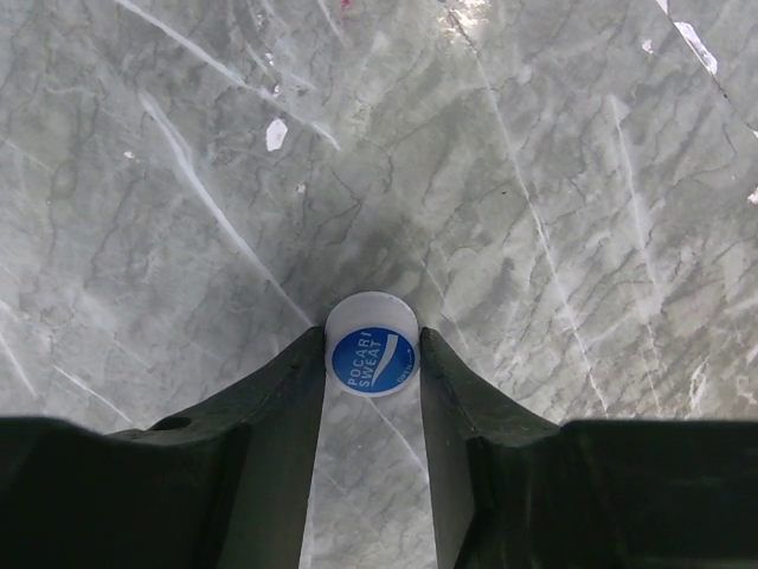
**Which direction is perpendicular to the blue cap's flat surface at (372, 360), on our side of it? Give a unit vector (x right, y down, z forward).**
(0.08, 0.43, -0.90)

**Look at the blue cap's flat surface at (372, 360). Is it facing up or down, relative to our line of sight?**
Down

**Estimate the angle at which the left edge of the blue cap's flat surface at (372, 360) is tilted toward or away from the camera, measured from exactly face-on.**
5° toward

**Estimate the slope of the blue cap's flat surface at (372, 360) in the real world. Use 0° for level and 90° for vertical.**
4°

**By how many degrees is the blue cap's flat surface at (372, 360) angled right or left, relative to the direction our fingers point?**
7° right

